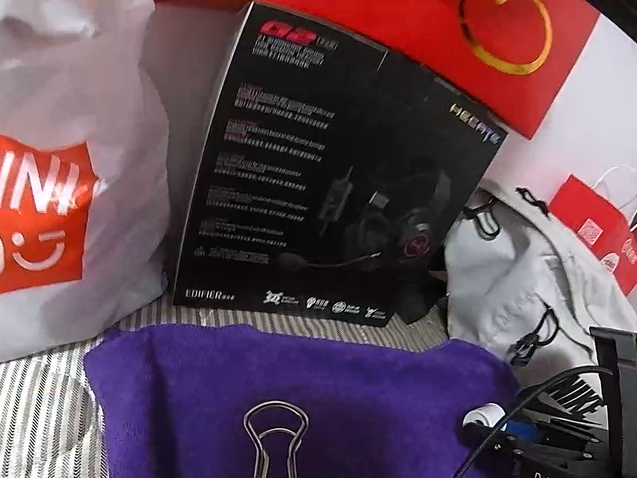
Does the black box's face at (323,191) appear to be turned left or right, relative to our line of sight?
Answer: right
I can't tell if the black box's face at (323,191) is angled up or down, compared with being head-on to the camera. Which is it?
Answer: down
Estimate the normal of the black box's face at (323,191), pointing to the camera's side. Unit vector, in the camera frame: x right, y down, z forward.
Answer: x=0.29, y=0.50, z=-0.82
